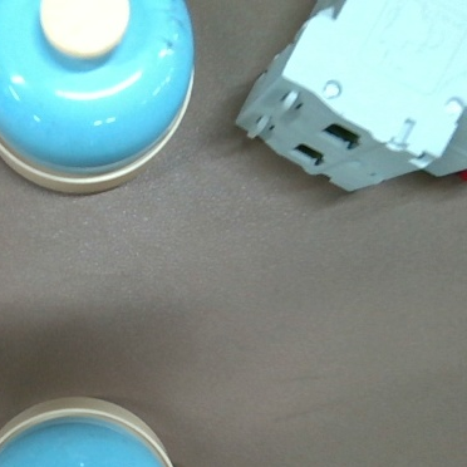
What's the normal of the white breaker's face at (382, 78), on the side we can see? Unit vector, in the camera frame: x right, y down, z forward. x=0.32, y=-0.12, z=-0.94
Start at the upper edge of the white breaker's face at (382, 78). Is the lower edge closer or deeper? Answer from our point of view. closer
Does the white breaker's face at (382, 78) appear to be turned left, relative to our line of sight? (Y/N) N
